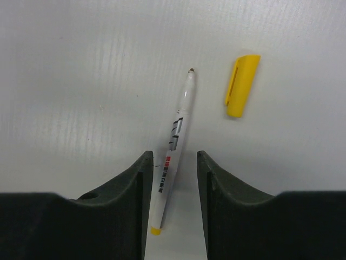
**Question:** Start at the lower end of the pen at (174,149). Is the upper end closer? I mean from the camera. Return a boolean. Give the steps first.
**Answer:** Ends: upper (194,69); lower (153,234)
Axis, lower to upper (right, down, forward): [0.23, -0.95, -0.22]
Result: true

